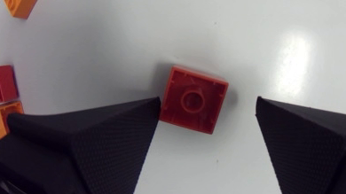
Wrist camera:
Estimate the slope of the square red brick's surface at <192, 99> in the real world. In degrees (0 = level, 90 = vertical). 5°
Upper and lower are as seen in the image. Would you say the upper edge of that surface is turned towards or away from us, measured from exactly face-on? towards
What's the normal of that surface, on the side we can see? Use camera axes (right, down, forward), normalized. x=-0.22, y=0.23, z=-0.95
